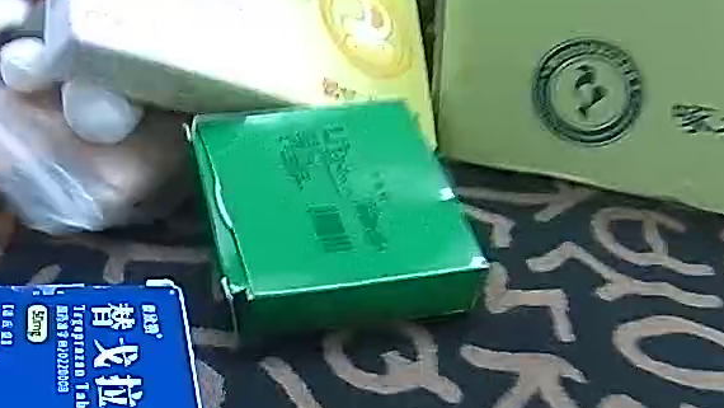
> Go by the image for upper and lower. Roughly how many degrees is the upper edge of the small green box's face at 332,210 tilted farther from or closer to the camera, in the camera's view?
40 degrees farther from the camera
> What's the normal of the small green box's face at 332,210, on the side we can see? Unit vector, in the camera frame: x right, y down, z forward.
x=0.13, y=-0.65, z=-0.75
